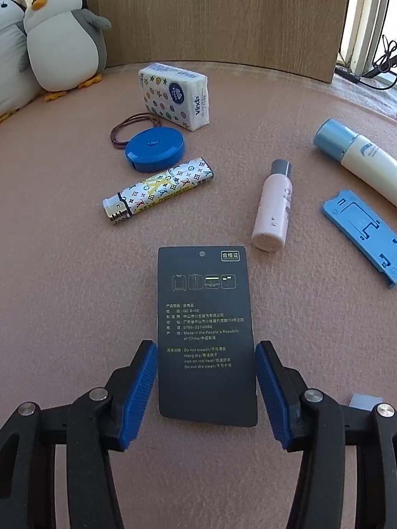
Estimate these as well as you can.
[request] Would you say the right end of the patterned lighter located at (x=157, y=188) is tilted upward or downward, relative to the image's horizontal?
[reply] up
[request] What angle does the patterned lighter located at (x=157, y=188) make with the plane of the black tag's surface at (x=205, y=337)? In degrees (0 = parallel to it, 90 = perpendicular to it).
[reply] 1 degree
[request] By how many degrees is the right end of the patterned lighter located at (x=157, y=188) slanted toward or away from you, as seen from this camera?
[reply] away by 5 degrees
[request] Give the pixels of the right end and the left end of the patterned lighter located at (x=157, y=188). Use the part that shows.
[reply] (x=210, y=165) and (x=107, y=214)
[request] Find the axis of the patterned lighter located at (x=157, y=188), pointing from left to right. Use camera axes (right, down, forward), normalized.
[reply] x=0.89, y=-0.45, z=0.10
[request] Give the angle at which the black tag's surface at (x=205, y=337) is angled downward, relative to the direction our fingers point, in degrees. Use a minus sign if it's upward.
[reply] -33
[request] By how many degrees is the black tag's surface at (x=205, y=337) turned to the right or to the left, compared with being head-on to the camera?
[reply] left by 2 degrees
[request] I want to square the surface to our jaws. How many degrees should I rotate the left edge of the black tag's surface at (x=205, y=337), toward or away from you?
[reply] turn it toward me by 2 degrees
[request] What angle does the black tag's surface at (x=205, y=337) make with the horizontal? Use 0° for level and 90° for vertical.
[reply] 3 degrees
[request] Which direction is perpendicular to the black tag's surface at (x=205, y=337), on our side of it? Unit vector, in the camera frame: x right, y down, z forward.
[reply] x=-0.06, y=-0.38, z=-0.92
